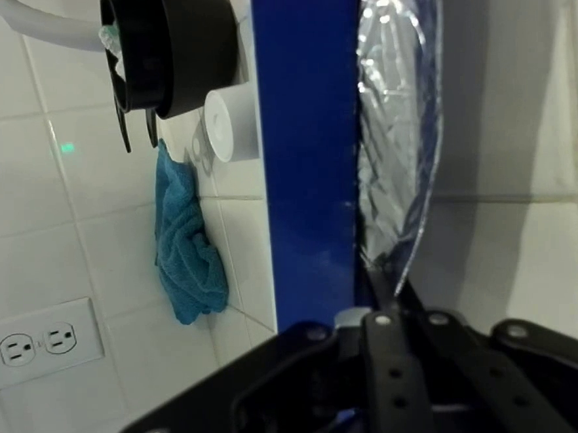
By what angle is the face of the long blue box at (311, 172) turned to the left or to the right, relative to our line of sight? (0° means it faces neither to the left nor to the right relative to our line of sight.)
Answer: right by 10 degrees
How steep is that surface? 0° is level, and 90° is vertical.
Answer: 69 degrees
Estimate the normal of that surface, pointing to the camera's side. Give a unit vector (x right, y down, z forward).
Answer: x=0.12, y=0.20, z=-0.97
